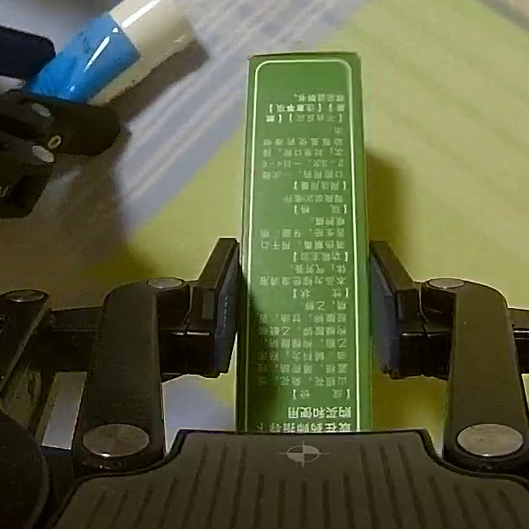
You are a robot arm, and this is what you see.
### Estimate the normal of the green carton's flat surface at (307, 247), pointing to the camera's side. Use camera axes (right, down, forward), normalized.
x=-0.10, y=-0.24, z=-0.97

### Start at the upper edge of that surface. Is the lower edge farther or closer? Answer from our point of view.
closer

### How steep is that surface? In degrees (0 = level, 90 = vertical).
5 degrees

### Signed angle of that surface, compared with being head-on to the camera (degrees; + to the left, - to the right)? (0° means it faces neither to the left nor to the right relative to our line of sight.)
2

